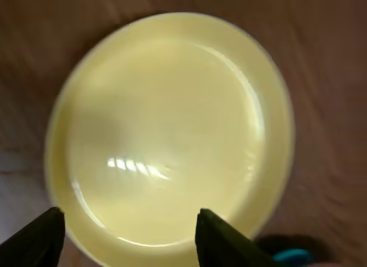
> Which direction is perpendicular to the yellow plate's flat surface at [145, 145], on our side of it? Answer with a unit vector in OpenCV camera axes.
[0.46, 0.16, -0.88]
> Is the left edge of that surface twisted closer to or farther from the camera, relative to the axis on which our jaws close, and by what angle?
closer to the camera by 15 degrees
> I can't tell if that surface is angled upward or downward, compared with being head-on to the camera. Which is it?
downward
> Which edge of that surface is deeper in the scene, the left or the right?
the right edge
